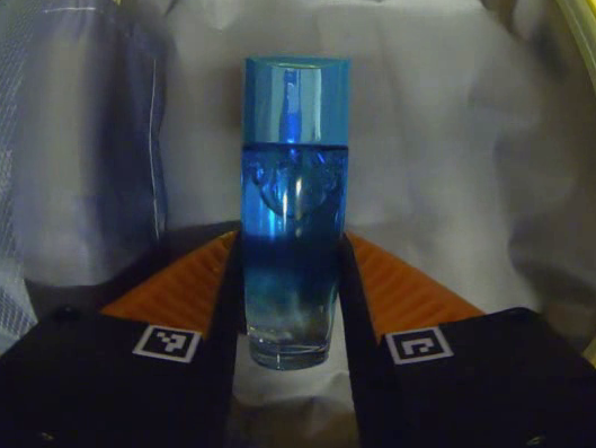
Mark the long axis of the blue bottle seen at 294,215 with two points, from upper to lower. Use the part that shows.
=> 298,57 and 290,370
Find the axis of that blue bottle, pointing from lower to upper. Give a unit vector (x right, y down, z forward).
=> [0.02, -0.93, -0.36]
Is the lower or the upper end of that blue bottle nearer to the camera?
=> Upper.
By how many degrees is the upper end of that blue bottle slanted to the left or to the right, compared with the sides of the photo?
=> 1 degree right.
